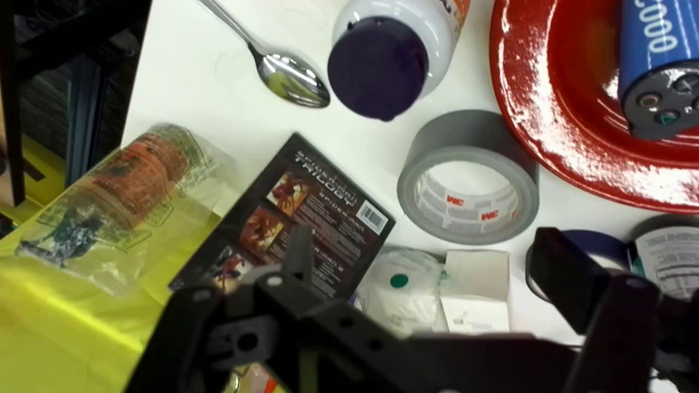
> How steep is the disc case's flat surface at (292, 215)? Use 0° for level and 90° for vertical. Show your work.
Normal (right, down, forward): (0.45, -0.12, -0.89)
Up: (-0.34, 0.66, -0.67)
Result: 69°
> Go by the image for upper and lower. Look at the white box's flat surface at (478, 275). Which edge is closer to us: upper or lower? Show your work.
Normal (right, down, forward): (-0.26, -0.74, -0.62)
Result: lower
